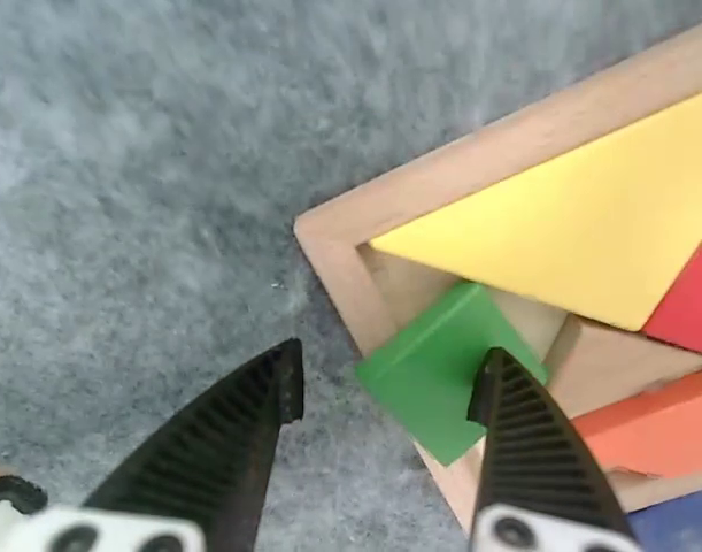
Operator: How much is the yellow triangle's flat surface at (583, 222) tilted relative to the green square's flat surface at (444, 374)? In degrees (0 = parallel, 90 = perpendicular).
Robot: 14°
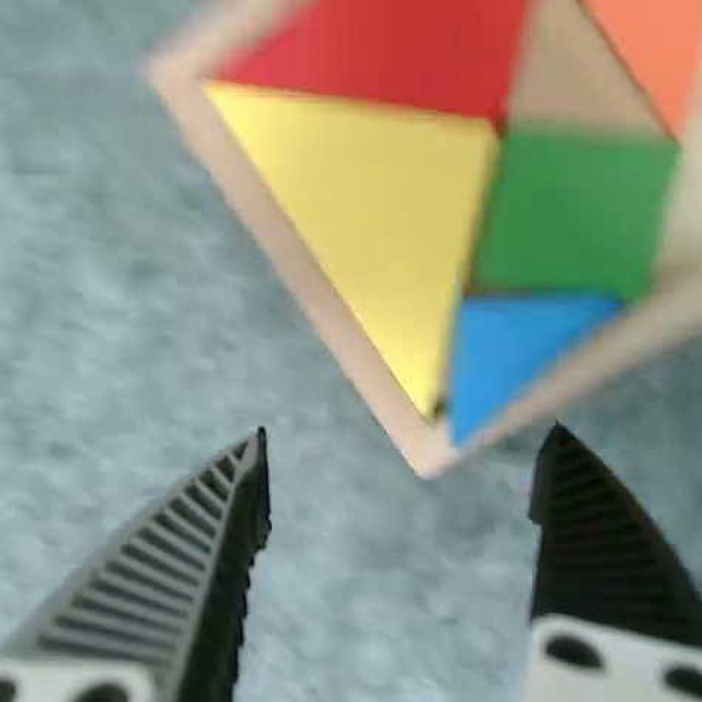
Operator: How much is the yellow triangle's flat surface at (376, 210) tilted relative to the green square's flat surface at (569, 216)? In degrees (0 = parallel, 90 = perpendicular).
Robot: 2°
